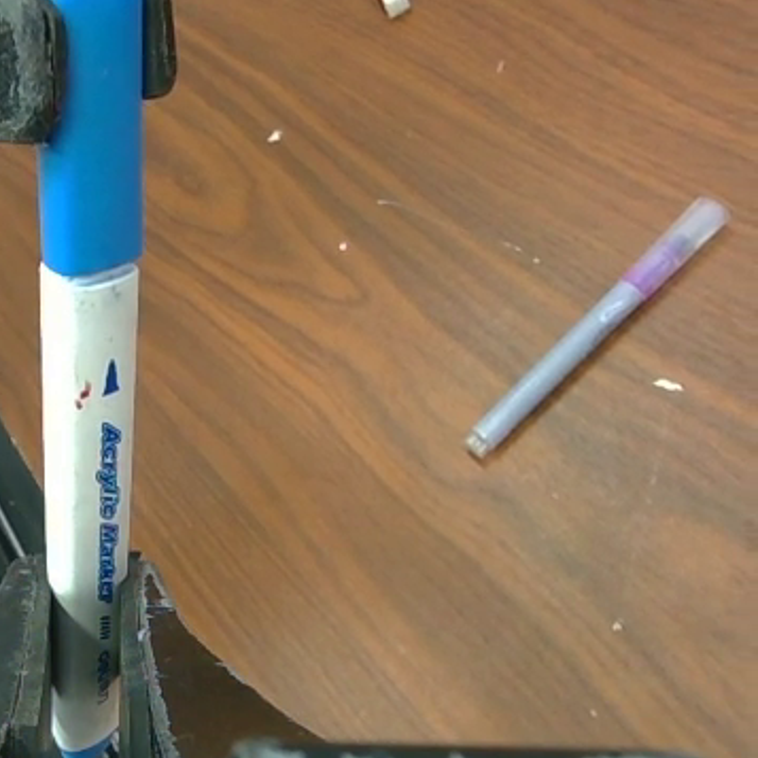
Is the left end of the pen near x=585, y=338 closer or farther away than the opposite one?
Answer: Closer
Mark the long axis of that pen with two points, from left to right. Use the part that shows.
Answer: x=470, y=452 and x=720, y=204
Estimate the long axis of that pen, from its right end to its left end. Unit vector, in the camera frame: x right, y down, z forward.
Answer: x=-0.67, y=0.73, z=-0.10
